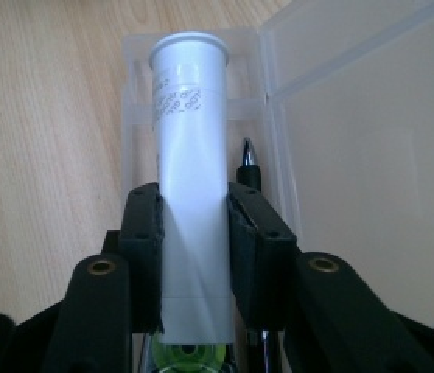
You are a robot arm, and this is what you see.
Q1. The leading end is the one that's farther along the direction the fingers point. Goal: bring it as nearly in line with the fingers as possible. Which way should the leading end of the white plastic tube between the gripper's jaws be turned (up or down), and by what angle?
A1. turn it 61 degrees down

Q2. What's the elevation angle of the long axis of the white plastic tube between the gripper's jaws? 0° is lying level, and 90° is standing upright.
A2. 4 degrees

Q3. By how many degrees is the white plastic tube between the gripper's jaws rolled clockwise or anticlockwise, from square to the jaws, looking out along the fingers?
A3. 3 degrees anticlockwise

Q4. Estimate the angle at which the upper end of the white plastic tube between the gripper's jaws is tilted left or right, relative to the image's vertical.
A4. 4 degrees left

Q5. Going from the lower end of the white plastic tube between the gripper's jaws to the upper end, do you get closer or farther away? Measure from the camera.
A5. farther away

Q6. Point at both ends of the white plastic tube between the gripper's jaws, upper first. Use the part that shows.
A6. (182, 33) and (201, 343)

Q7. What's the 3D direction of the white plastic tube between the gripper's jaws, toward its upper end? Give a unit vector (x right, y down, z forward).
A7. (-0.08, -0.98, 0.18)

